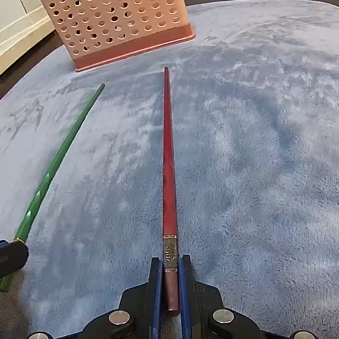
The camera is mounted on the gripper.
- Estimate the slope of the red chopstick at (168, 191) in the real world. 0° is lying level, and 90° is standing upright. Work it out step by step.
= Ends: upper (166, 67); lower (171, 315)
Axis, lower to upper (right, down, forward): (-0.02, -0.71, 0.71)
Up: (-0.26, -0.67, -0.70)
Result: 1°.
